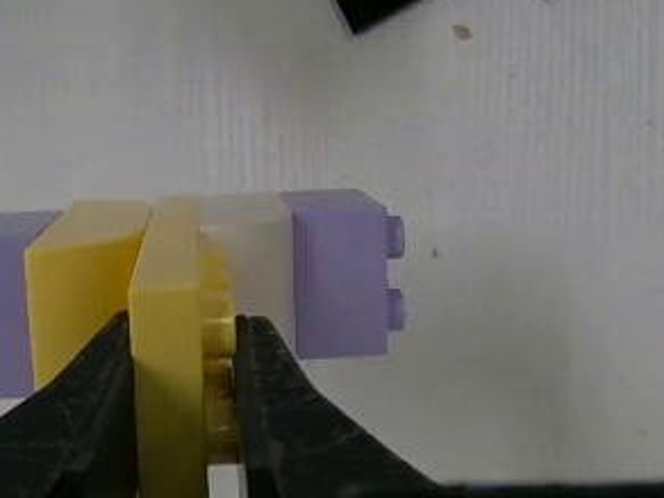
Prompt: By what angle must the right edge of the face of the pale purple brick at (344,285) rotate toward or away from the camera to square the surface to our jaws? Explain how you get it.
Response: Normal (right, down, forward): x=0.22, y=0.16, z=-0.96
Line between the fingertips: x=0.99, y=-0.01, z=0.12
Result: Turn it 6 deg toward the camera

